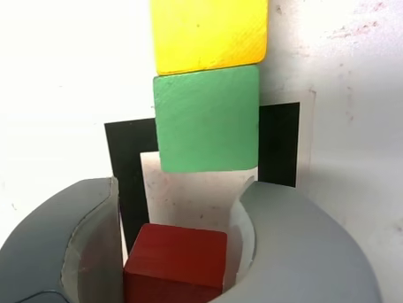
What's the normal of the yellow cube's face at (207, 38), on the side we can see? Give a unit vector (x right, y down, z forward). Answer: x=-0.02, y=0.31, z=-0.95
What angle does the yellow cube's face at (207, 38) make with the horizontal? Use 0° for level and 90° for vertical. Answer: 3°.
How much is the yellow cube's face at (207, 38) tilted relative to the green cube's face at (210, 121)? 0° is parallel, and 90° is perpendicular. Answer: 3°.
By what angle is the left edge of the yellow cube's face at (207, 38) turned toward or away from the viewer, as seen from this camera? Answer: 1° away.
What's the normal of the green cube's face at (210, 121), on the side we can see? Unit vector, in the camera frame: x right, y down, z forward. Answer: x=-0.06, y=0.27, z=-0.96
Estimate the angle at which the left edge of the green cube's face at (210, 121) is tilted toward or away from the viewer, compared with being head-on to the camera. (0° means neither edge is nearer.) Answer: 2° away.
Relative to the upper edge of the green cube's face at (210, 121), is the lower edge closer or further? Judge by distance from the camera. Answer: Further.
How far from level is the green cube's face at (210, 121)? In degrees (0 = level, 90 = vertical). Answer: 2°.
